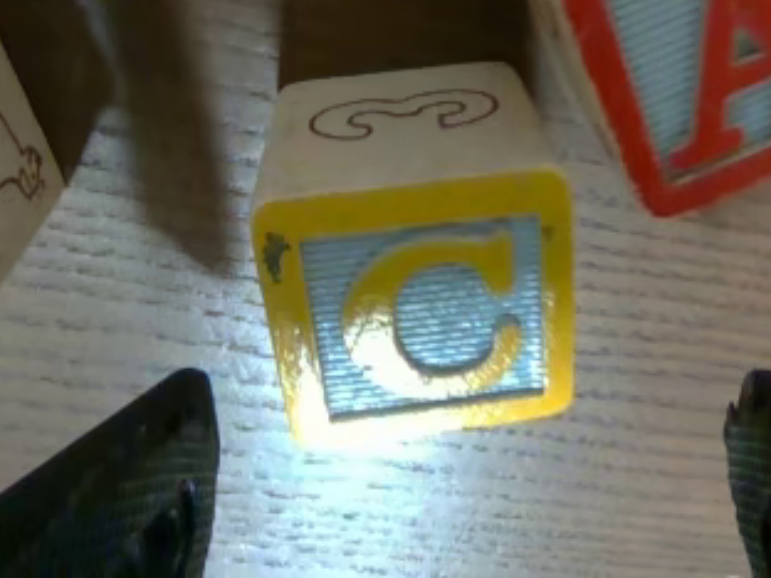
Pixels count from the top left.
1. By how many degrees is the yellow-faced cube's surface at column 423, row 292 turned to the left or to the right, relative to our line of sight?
right by 7 deg
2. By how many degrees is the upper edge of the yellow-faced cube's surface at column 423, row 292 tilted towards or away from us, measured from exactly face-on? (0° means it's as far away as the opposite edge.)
towards by 35 deg
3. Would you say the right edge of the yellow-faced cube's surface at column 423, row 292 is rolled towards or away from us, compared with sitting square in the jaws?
away
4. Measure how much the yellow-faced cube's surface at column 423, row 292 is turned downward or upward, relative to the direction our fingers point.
up by 2 deg
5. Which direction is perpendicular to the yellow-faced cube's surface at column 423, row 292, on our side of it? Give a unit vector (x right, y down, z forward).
[0.06, 0.57, -0.82]
